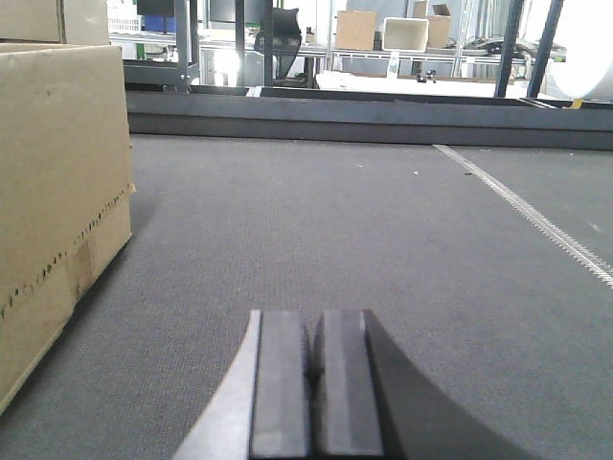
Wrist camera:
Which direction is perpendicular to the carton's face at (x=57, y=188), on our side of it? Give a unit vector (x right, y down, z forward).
[1.00, 0.04, 0.06]
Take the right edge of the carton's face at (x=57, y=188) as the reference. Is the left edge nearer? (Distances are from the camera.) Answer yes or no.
Yes.
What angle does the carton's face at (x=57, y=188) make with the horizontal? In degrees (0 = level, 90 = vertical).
90 degrees.
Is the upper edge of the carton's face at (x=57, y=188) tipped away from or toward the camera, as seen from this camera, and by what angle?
5 degrees toward.
